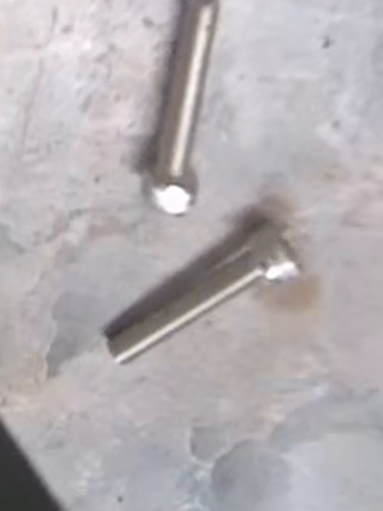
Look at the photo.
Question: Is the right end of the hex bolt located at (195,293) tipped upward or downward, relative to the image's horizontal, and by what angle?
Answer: 32° up

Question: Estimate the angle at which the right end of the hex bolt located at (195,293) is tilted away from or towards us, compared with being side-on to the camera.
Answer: 9° towards

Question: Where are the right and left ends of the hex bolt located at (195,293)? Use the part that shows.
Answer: (285,236) and (107,349)

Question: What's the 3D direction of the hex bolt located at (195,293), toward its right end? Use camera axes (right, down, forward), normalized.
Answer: (0.83, -0.54, -0.14)

